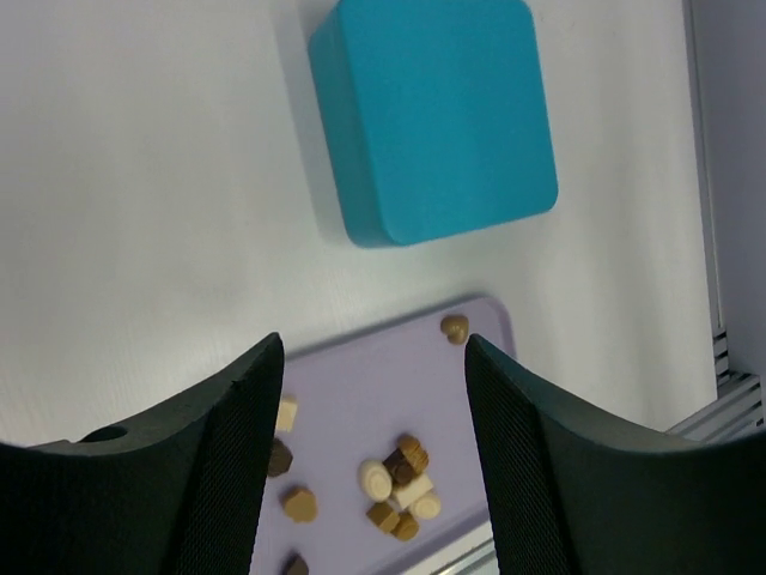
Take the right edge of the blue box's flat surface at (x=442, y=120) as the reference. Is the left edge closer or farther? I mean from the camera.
Closer
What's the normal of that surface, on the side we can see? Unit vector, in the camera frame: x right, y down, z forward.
(0.45, 0.04, -0.89)
